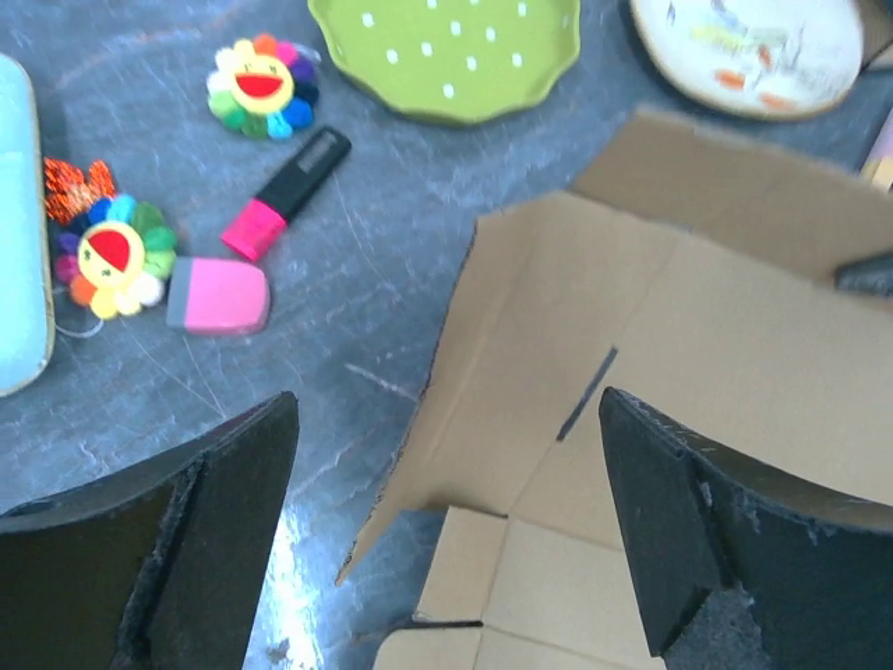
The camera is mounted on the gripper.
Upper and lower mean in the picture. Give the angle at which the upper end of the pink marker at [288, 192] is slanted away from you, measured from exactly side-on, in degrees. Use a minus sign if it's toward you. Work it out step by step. Ends: upper [340, 132]; lower [236, 252]
Axis, lower to upper (right, down, forward): (0.52, -0.79, 0.32)
Result: 21
